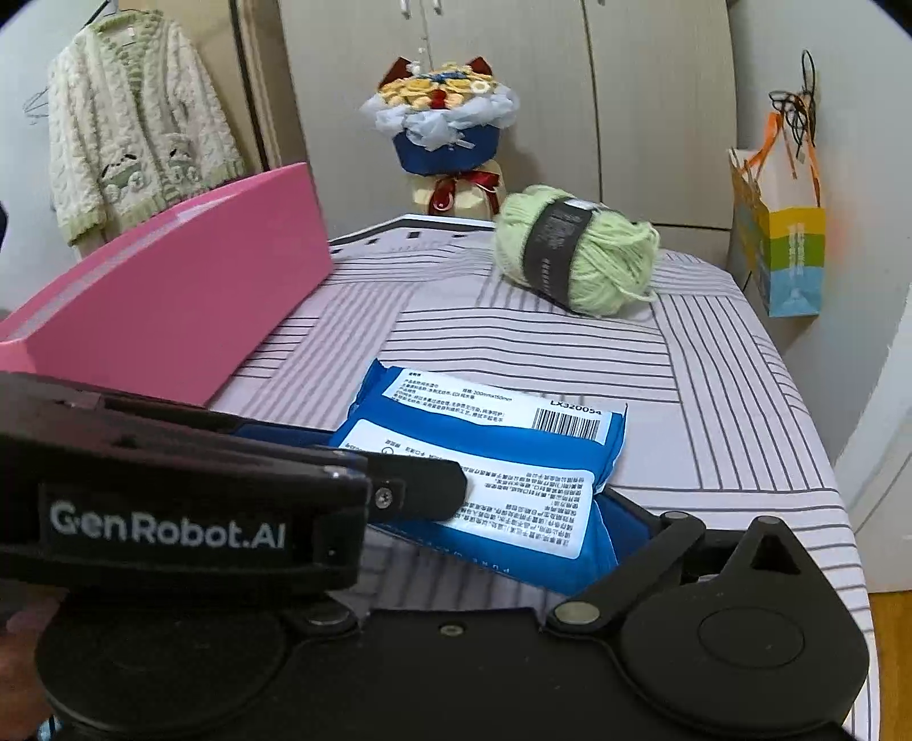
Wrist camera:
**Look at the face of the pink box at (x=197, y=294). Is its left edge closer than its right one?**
Yes.

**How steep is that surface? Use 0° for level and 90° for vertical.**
89°.

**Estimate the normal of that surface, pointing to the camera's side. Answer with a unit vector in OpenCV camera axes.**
[0.96, 0.04, -0.26]

